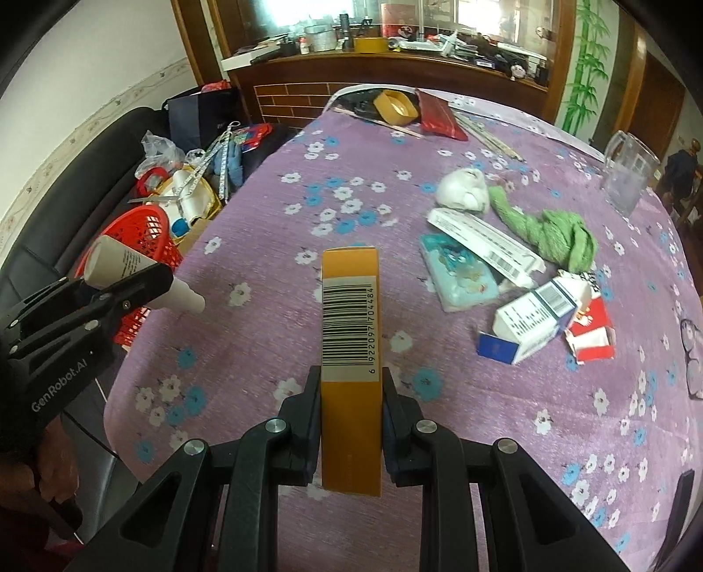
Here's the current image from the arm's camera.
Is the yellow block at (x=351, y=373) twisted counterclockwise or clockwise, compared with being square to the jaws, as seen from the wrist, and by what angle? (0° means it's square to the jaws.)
0°

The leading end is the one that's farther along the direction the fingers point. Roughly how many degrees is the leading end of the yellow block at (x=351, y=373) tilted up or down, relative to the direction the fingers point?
61° up

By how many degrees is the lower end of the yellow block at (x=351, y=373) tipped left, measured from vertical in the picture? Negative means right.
0

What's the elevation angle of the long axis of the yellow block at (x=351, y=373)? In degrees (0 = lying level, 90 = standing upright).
14°

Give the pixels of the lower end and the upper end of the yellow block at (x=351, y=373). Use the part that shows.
(x=351, y=496) and (x=350, y=247)

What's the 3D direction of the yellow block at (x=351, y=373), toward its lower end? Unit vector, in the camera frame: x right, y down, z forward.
x=0.01, y=0.95, z=-0.30

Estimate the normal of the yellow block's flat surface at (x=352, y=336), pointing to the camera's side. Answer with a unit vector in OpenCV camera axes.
x=-0.13, y=-0.33, z=-0.94

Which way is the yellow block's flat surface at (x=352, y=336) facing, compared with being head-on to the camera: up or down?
Up

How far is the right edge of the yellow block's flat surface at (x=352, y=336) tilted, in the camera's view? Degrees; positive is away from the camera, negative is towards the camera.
-7

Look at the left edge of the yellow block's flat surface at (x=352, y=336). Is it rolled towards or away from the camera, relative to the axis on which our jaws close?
Away

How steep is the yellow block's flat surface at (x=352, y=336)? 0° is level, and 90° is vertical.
13°

